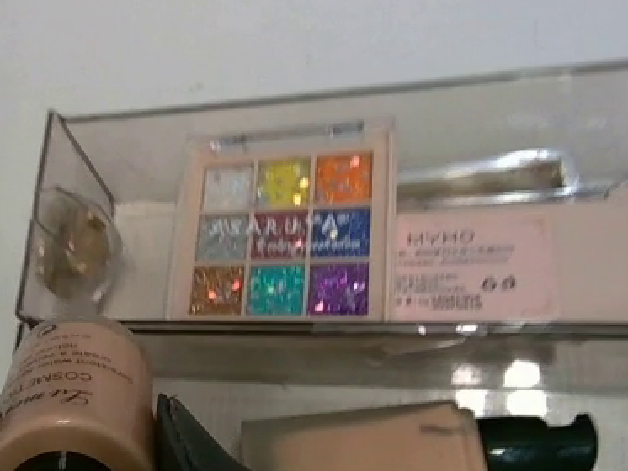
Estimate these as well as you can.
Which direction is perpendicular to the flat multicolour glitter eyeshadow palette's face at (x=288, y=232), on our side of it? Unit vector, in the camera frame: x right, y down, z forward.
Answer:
[-0.13, -0.41, -0.90]
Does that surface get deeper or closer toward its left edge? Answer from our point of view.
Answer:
deeper
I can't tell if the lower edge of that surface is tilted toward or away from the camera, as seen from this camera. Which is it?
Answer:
toward
